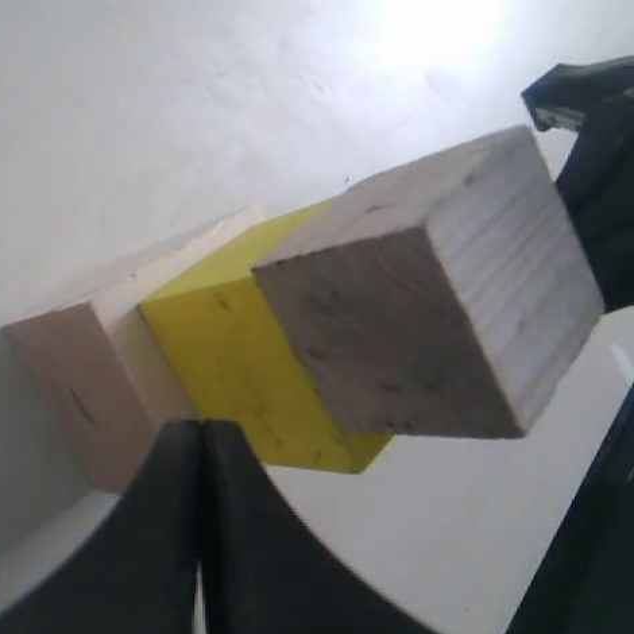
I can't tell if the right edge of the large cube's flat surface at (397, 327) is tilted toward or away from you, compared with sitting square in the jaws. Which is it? toward
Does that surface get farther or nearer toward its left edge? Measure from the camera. farther
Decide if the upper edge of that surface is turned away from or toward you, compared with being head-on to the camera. toward
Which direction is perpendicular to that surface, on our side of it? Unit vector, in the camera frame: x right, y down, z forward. (-0.59, 0.48, -0.64)
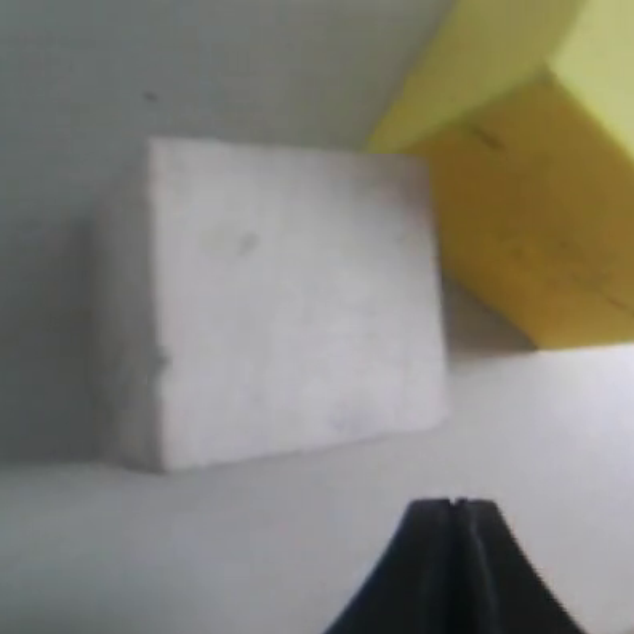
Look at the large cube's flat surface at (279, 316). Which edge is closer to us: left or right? left
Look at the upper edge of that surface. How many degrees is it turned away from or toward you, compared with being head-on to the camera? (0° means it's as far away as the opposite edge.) 7 degrees away
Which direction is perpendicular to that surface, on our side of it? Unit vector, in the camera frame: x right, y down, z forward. (0.41, -0.11, -0.91)
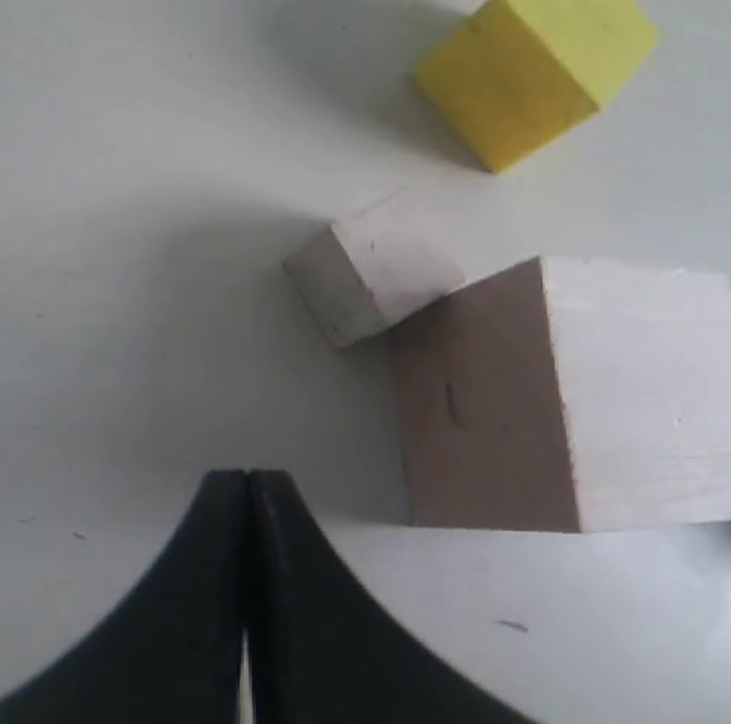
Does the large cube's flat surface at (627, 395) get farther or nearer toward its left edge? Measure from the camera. nearer
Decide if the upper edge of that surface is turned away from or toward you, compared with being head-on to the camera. away
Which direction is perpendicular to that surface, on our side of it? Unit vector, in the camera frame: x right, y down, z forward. (0.50, -0.25, -0.83)
